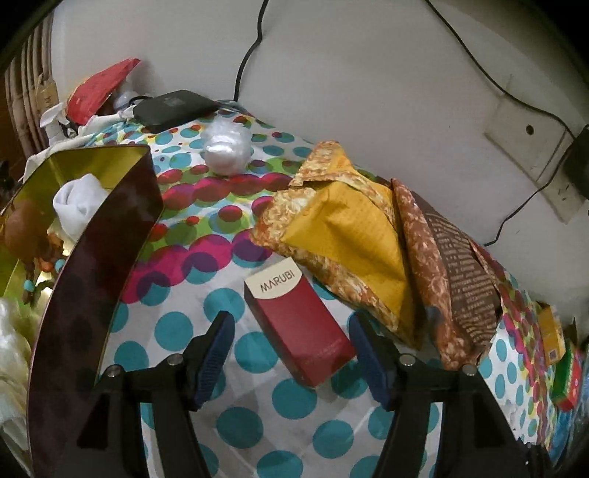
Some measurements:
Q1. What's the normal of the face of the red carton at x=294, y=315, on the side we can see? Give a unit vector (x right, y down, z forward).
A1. [0.10, -0.55, -0.83]

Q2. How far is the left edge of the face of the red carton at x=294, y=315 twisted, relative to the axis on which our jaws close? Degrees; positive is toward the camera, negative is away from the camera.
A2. 4

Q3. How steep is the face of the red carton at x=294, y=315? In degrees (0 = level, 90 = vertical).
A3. 7 degrees.

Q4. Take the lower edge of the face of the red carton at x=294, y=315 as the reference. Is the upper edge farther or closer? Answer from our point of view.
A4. Farther.

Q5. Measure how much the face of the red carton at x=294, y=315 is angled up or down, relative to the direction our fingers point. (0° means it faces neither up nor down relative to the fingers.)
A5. Up by 45 degrees.

